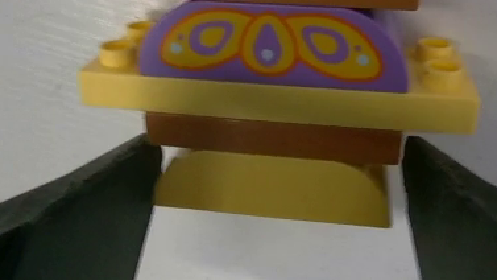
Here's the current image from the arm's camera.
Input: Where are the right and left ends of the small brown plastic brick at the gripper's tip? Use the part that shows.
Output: <400, 150> and <145, 128>
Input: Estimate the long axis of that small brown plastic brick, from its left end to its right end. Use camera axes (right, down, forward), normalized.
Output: [0.98, 0.09, -0.16]
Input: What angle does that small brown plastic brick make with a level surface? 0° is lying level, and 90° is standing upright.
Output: 2°
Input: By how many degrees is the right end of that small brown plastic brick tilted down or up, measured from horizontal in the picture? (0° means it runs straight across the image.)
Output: down by 5°
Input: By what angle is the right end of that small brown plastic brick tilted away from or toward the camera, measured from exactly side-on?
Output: toward by 7°
